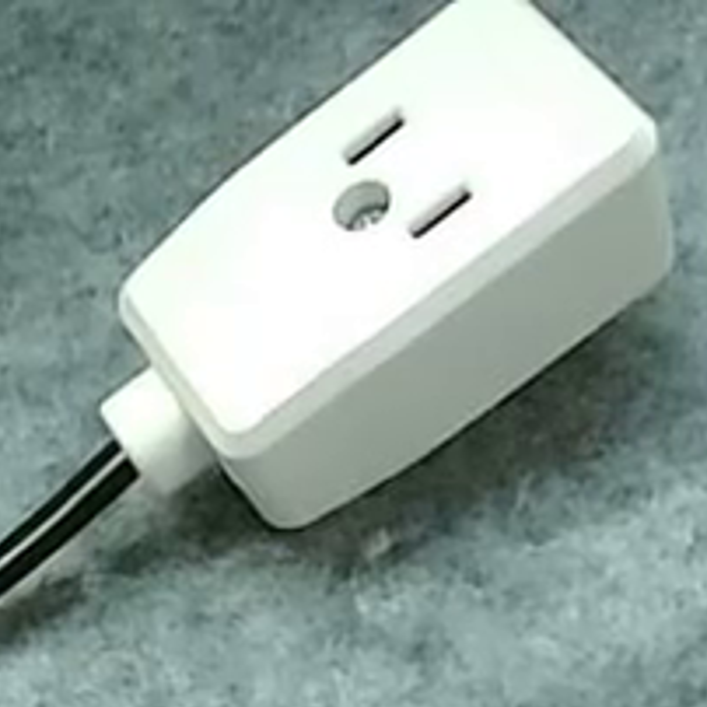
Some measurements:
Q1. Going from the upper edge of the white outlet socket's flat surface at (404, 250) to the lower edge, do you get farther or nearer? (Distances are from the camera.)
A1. nearer

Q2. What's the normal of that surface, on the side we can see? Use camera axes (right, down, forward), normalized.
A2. (-0.29, -0.54, -0.79)

